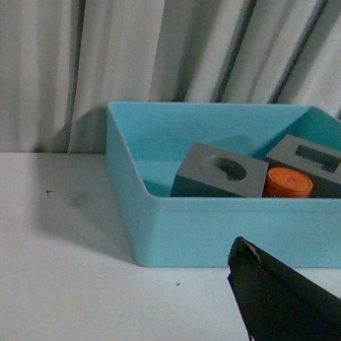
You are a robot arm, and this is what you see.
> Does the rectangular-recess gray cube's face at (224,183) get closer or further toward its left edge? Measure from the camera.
closer
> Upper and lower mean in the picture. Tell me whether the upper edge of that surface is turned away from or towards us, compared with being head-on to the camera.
away from us
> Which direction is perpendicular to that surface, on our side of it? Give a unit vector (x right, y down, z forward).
(0.22, -0.81, -0.54)
